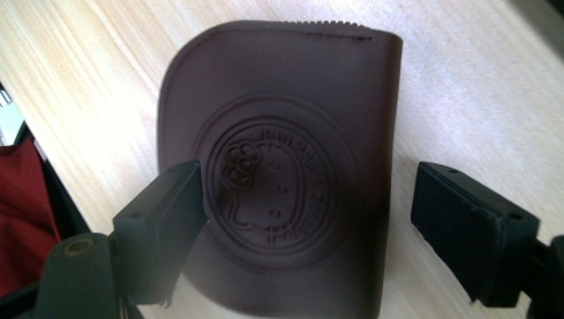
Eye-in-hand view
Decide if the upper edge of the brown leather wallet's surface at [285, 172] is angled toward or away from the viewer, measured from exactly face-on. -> Toward the viewer
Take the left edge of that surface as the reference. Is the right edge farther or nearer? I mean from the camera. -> Nearer
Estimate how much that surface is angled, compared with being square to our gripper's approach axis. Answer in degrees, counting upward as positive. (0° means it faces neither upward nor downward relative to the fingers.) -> 12
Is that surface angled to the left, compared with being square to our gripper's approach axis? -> Yes
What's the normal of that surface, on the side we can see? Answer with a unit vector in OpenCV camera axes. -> (-0.29, 0.10, -0.95)
